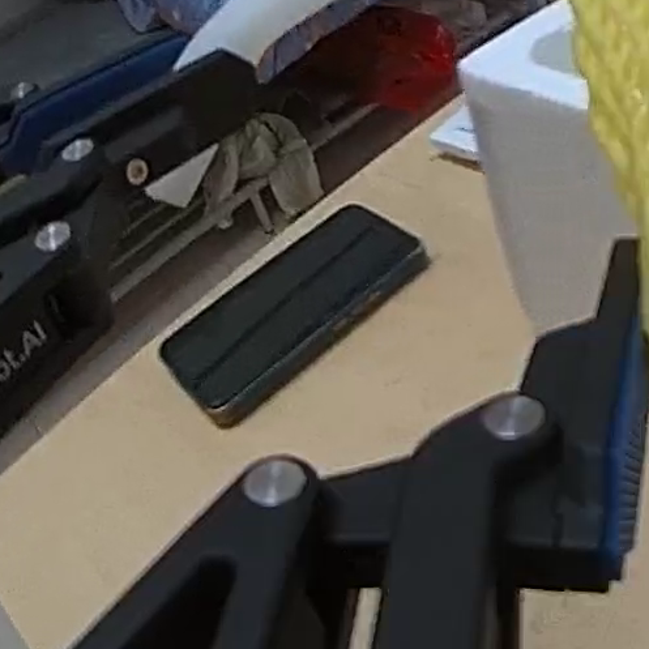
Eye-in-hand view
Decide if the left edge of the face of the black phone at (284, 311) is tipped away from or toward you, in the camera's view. Away.
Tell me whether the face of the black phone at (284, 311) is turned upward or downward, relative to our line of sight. Up.
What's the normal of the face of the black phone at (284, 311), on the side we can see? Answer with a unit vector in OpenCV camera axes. (-0.33, -0.67, -0.66)
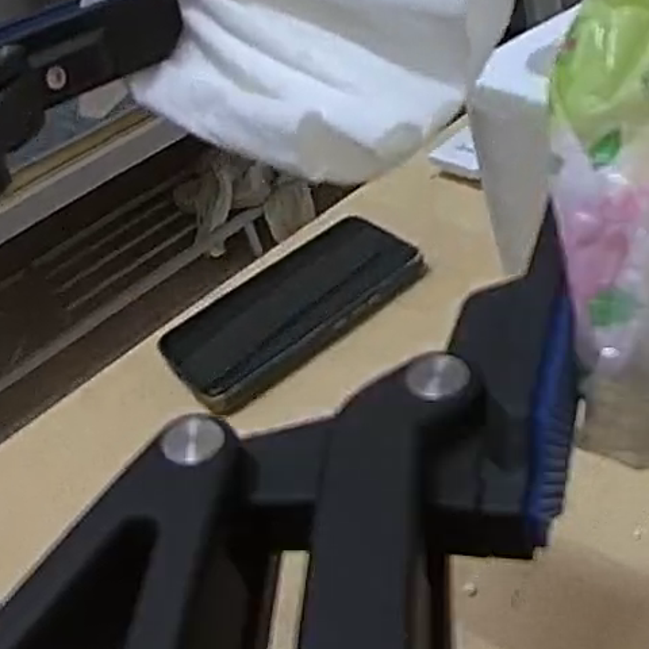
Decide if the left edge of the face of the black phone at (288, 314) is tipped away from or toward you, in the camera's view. Away.
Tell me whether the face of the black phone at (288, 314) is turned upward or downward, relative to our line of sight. Up.
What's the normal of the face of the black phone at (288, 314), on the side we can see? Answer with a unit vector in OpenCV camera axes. (-0.29, -0.72, -0.63)
